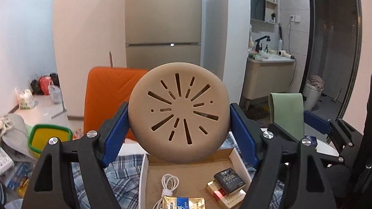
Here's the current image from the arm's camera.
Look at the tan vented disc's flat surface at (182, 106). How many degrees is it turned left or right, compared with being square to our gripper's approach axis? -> Right by 2°
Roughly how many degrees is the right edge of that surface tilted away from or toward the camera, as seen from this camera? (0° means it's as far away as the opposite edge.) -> Away by 4°
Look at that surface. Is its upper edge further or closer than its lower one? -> Further
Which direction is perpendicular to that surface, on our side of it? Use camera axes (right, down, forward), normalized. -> (0.09, -0.23, -0.97)
